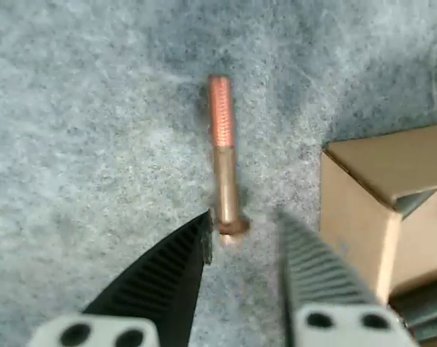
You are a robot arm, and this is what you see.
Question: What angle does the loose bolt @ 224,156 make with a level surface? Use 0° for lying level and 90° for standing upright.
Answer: 1°

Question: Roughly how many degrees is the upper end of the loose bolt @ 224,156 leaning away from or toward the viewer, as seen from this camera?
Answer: 24° toward the viewer

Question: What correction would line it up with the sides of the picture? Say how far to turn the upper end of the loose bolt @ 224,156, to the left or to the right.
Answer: turn it 5° to the right

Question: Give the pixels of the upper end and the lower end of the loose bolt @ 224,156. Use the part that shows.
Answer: 217,75 and 231,235

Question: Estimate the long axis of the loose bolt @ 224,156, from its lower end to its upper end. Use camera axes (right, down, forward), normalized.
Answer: x=-0.09, y=-0.90, z=-0.43

